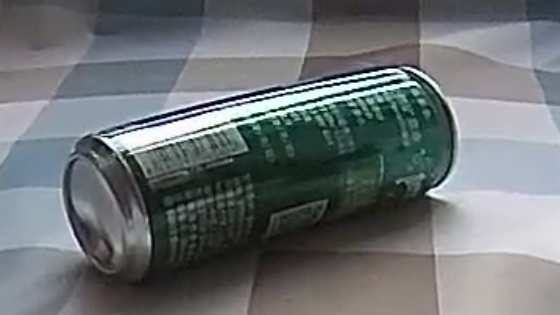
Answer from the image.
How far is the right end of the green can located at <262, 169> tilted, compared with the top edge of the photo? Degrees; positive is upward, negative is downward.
17
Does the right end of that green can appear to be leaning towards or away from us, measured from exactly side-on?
Away.
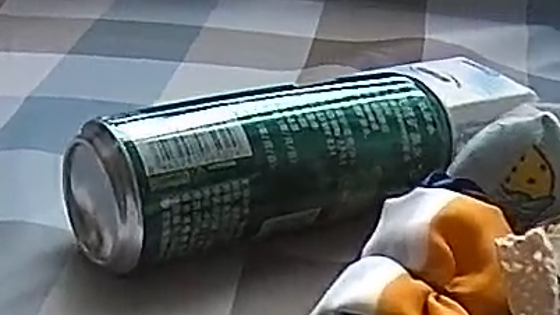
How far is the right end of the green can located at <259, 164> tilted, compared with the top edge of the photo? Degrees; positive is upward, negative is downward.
12
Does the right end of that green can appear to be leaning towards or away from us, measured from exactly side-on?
Away.
